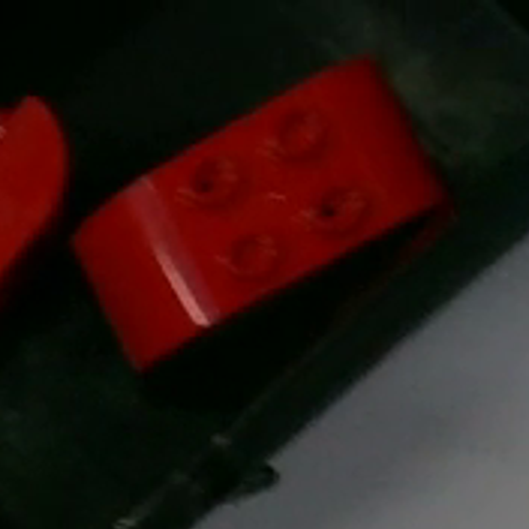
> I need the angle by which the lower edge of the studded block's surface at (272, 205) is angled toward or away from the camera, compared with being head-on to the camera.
17 degrees toward
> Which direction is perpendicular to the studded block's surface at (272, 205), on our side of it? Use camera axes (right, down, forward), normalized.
(0.07, -0.25, -0.97)
